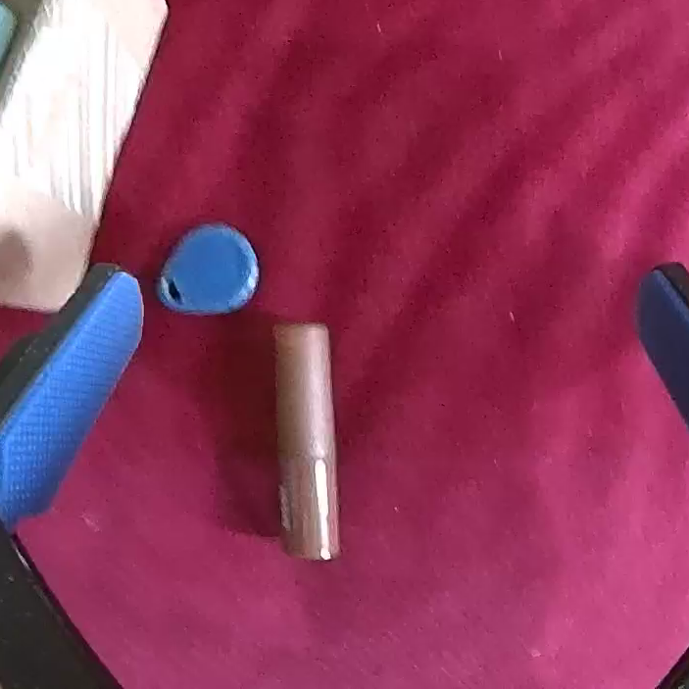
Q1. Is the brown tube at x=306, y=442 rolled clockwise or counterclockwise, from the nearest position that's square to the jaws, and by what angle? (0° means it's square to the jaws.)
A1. 3 degrees counterclockwise

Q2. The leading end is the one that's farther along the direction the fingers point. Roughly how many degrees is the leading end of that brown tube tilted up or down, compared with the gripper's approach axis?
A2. 50 degrees up

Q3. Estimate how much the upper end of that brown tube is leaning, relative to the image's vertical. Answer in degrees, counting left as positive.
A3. 2

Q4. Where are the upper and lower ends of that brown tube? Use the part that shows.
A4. x=302, y=323 and x=312, y=559

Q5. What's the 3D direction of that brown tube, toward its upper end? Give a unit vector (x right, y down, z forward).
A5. [-0.02, -1.00, 0.01]

